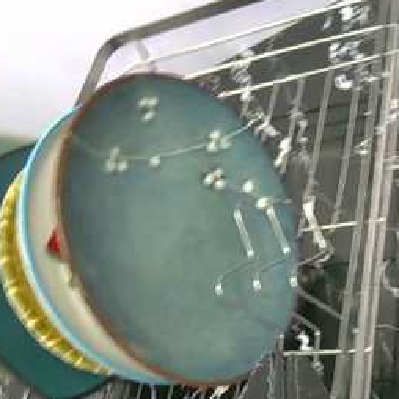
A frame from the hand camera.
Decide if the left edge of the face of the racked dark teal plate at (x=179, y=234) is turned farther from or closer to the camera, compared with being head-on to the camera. closer
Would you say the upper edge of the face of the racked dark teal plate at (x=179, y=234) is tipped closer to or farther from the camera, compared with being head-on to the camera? farther
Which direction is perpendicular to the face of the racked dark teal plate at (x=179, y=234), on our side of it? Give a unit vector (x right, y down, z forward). (0.65, -0.29, -0.70)
